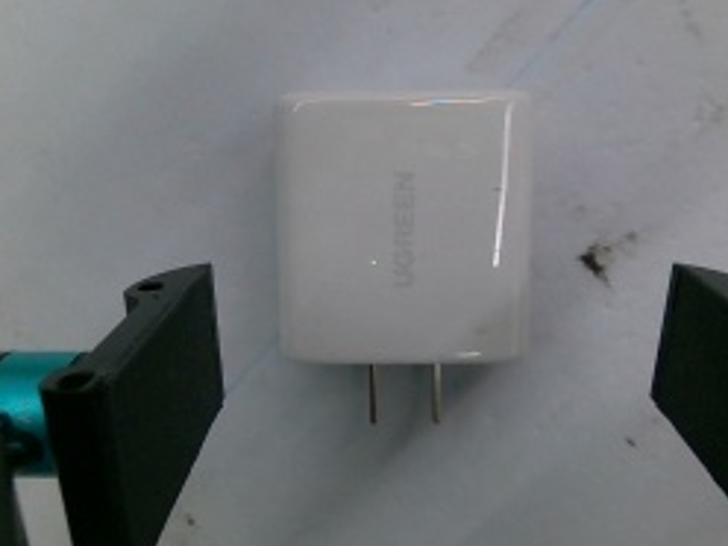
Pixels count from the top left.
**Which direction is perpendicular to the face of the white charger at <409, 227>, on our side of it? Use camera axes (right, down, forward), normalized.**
[-0.06, 0.09, -0.99]

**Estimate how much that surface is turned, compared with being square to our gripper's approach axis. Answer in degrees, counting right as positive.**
-2

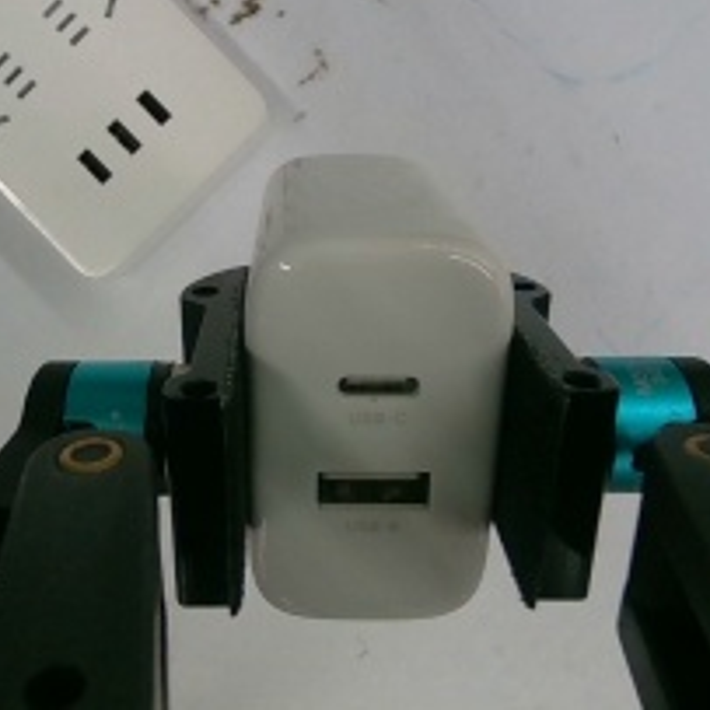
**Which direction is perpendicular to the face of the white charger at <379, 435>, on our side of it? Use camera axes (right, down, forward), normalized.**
[0.12, 0.39, -0.91]

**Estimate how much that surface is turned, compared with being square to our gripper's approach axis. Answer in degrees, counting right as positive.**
1

